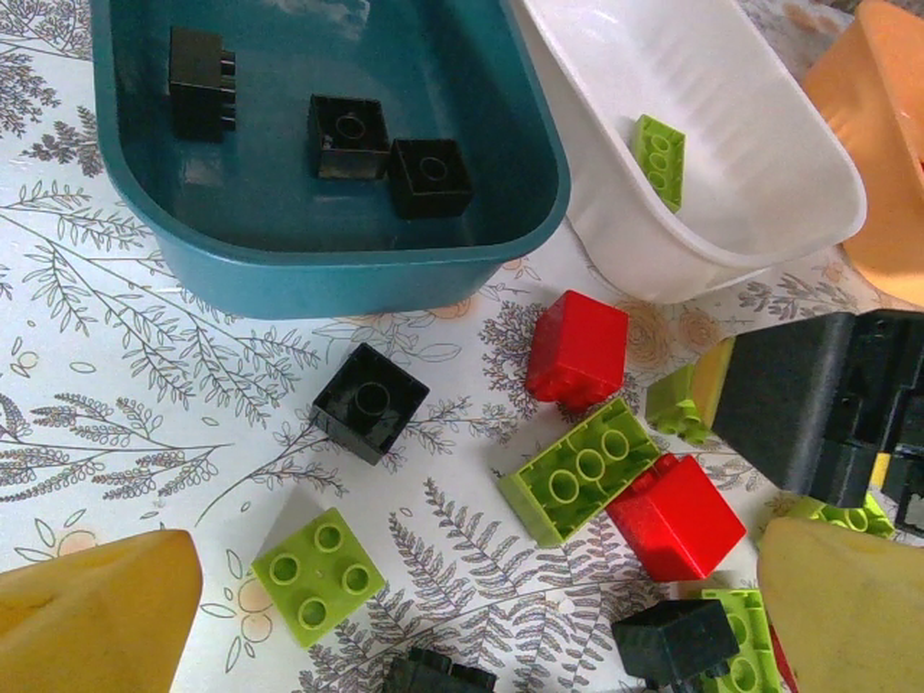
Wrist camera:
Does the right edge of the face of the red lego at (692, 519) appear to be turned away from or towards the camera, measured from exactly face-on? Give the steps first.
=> Normal (right, down, forward): (0.31, -0.40, -0.86)
Result: Away.
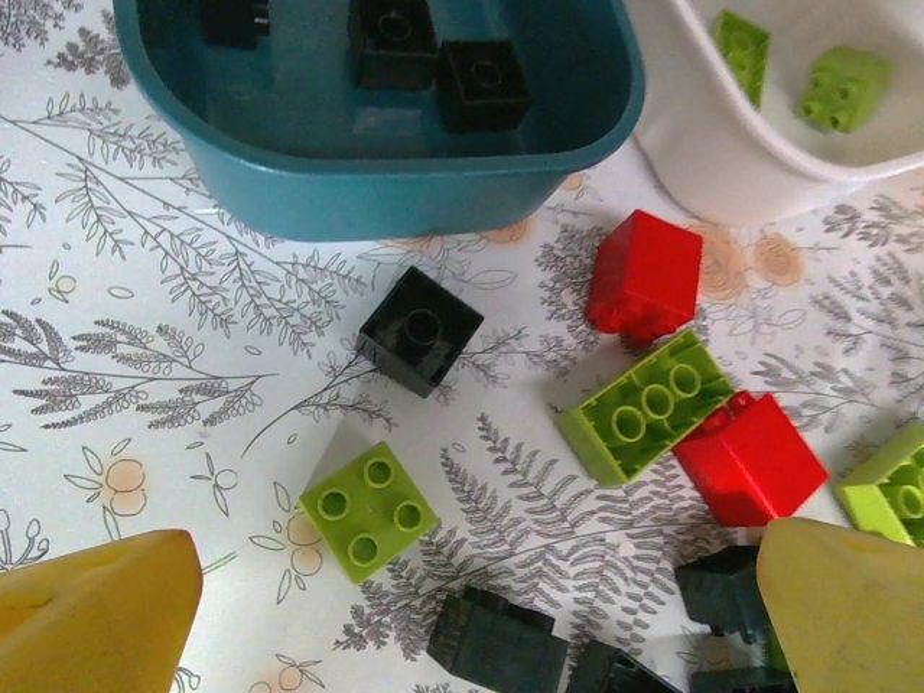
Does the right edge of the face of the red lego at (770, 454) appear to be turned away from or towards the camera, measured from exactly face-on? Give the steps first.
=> Normal (right, down, forward): (0.24, -0.31, -0.92)
Result: Away.
